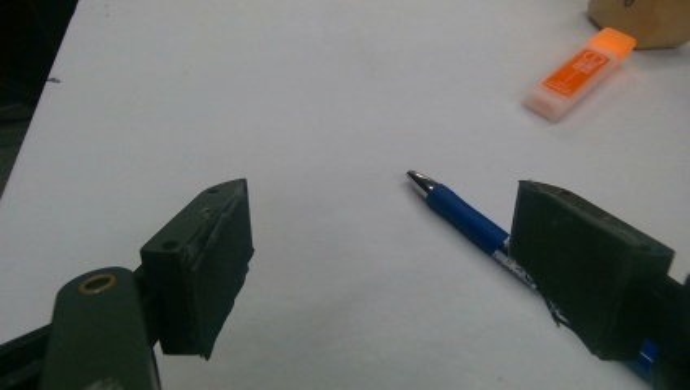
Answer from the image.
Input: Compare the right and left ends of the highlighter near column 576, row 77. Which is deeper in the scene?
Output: Right.
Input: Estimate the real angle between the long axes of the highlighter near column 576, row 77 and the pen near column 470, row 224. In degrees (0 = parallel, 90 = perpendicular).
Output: 85 degrees.
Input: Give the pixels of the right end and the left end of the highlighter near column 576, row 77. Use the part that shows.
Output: column 625, row 33 and column 534, row 115
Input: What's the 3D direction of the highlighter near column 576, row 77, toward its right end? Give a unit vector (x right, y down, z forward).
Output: x=0.73, y=-0.55, z=0.41
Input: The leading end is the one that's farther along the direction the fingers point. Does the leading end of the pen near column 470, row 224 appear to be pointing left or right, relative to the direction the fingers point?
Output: Left.
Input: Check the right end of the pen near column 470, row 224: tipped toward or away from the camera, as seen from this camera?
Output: Toward.
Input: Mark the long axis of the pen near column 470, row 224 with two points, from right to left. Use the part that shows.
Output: column 538, row 286 and column 410, row 169
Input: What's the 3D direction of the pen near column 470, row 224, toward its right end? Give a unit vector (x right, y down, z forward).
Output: x=0.62, y=0.66, z=-0.42
